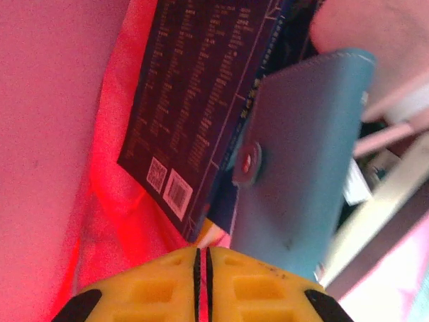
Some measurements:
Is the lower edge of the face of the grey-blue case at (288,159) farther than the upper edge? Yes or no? No.
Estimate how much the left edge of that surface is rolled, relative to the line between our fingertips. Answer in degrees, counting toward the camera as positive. -64
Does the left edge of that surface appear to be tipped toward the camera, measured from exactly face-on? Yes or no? No.
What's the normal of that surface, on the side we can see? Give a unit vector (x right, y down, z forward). x=-0.88, y=-0.17, z=-0.44
